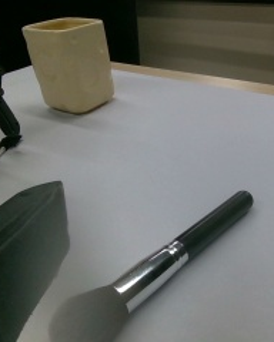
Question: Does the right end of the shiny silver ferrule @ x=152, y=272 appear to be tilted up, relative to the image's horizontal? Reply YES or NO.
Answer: YES

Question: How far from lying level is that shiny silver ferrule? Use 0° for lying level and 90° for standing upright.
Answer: 4°

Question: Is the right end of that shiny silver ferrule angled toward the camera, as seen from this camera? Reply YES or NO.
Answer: NO

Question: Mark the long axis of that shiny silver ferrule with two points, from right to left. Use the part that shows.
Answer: x=183, y=246 and x=120, y=298

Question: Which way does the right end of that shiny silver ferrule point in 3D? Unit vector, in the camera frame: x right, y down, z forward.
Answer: [0.75, -0.39, 0.53]

